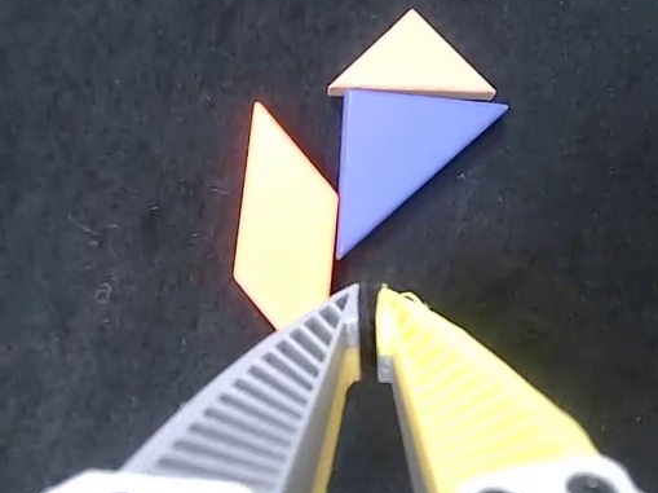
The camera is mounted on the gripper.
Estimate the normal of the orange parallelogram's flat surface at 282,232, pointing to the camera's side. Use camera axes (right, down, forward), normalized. x=-0.18, y=0.00, z=-0.98
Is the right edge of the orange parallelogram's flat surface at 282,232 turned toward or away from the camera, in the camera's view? toward the camera
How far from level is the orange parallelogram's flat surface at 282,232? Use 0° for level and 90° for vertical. 13 degrees
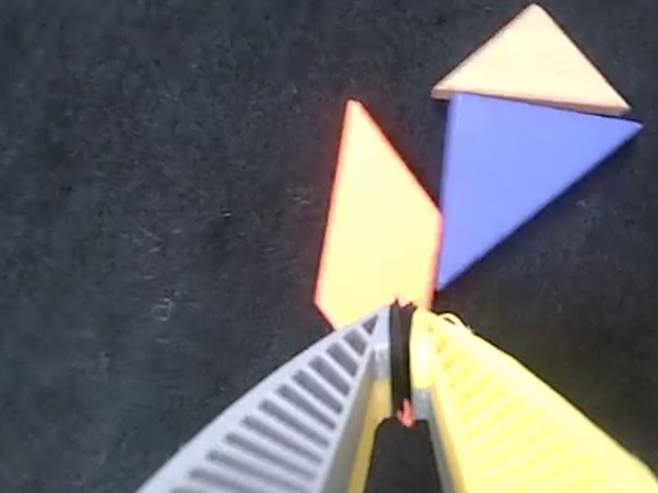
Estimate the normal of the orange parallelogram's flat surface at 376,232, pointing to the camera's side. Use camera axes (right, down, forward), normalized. x=-0.11, y=-0.08, z=-0.99
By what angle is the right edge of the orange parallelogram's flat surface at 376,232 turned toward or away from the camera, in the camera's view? 3 degrees toward the camera
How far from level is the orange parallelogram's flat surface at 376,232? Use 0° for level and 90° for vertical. 6 degrees
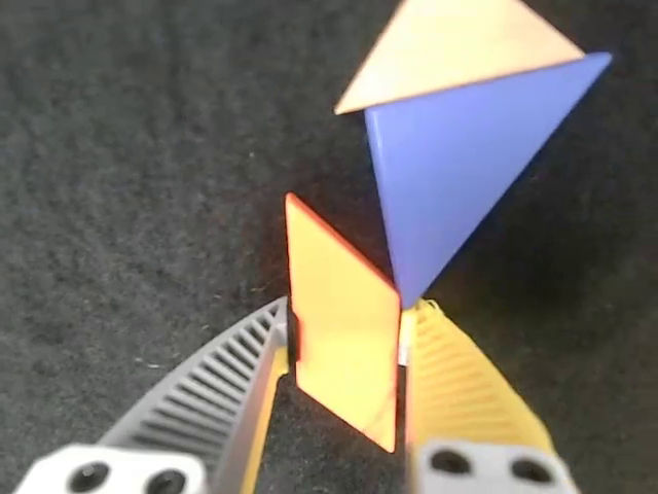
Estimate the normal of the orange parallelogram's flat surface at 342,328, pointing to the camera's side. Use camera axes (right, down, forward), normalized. x=-0.05, y=0.39, z=-0.92
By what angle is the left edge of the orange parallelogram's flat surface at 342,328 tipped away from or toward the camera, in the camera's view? 2 degrees away from the camera
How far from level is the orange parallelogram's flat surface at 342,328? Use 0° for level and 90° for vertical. 3 degrees
